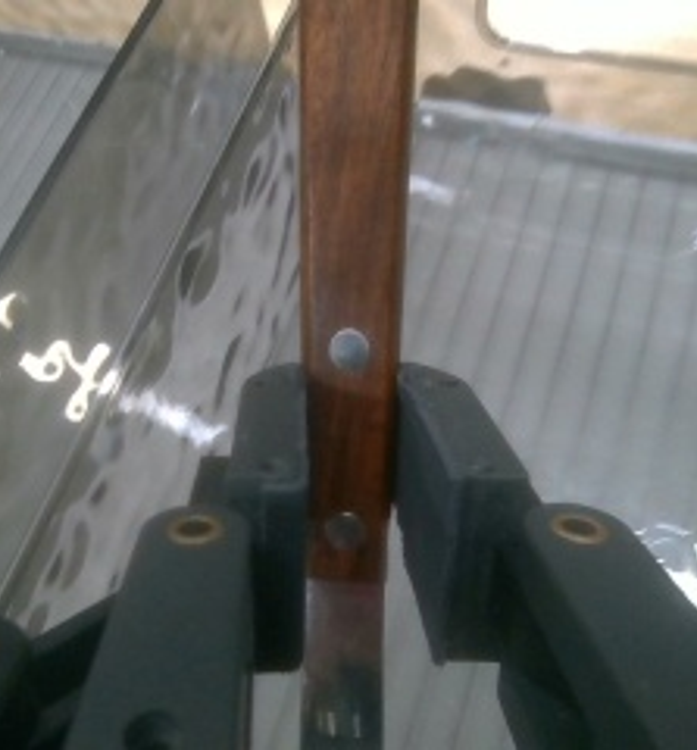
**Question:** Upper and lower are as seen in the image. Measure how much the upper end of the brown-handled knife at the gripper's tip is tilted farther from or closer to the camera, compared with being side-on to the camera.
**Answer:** closer by 16 degrees

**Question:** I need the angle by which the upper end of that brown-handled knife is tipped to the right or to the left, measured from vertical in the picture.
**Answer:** right by 2 degrees

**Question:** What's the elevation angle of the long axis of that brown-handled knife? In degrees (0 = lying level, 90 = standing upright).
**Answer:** 34 degrees

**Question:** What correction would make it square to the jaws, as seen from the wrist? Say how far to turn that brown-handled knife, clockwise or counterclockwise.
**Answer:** 0 degrees

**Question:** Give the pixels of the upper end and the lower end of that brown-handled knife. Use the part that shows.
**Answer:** (361, 0) and (341, 747)

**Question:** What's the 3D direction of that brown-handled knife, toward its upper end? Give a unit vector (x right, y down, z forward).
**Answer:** [0.02, -0.98, -0.21]

